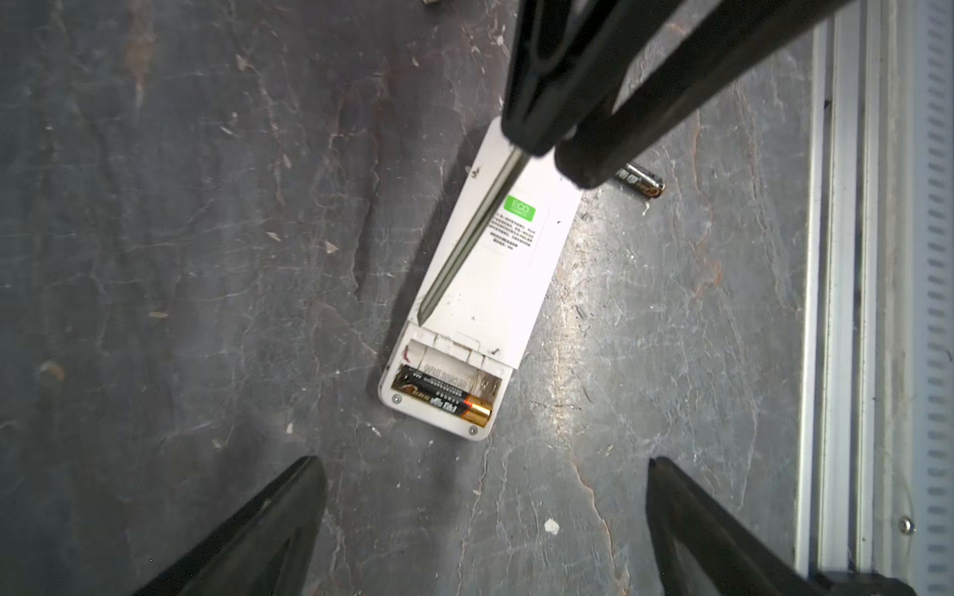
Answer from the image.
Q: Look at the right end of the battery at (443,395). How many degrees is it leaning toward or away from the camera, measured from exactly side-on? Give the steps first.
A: Ends: right (489,417); left (396,374)
Axis, left to right (right, down, forward): x=0.90, y=0.43, z=0.12
Result: 8 deg away
